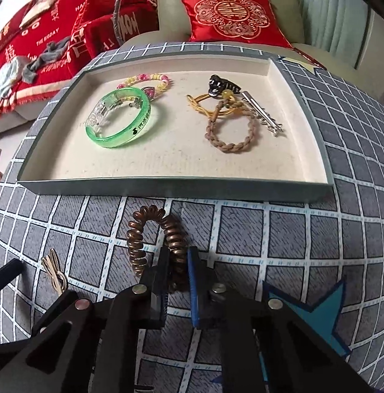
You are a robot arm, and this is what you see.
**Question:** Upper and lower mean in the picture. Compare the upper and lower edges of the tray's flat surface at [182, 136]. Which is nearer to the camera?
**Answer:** lower

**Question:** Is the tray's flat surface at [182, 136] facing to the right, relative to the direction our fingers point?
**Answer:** no

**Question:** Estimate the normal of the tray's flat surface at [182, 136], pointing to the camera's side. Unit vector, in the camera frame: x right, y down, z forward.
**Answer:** x=-0.05, y=-0.41, z=-0.91

